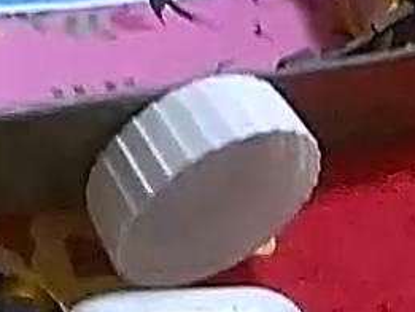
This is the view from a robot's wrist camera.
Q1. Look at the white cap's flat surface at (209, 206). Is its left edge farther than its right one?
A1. no

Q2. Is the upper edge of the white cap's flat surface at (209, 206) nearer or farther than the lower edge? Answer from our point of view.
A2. nearer

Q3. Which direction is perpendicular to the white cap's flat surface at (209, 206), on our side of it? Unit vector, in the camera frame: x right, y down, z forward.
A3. x=0.50, y=0.68, z=-0.54

